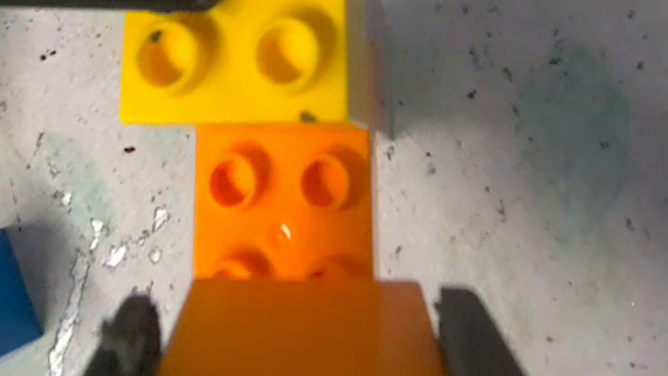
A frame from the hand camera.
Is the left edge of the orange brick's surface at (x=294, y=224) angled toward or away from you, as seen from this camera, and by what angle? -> away from me by 4 degrees
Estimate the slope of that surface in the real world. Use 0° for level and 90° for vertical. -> 4 degrees
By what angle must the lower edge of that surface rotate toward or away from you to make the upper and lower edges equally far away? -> turn it toward me by 5 degrees
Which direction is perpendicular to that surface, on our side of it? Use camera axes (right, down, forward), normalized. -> [-0.02, 0.04, -1.00]
